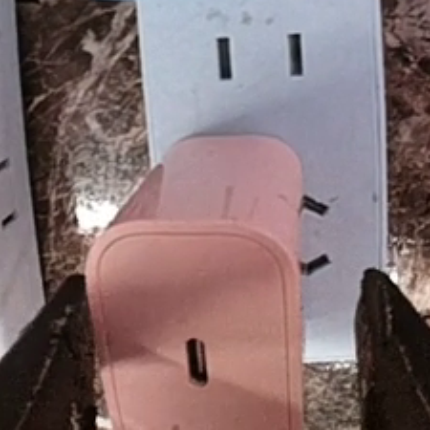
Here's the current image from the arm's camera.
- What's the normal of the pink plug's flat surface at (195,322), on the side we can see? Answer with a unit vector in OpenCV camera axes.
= (-0.15, 0.40, -0.90)
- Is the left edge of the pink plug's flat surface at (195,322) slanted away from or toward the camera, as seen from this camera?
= away
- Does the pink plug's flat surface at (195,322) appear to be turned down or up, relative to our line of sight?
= down
